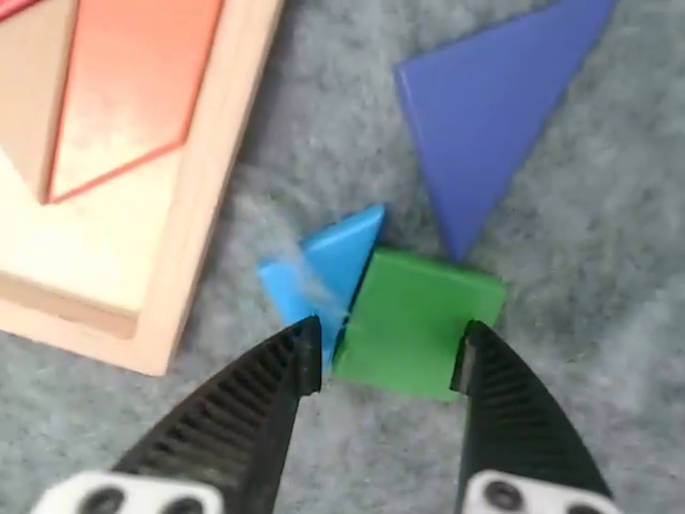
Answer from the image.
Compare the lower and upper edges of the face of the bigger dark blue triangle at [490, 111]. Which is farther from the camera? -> lower
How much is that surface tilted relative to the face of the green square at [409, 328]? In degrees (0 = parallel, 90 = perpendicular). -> 3 degrees
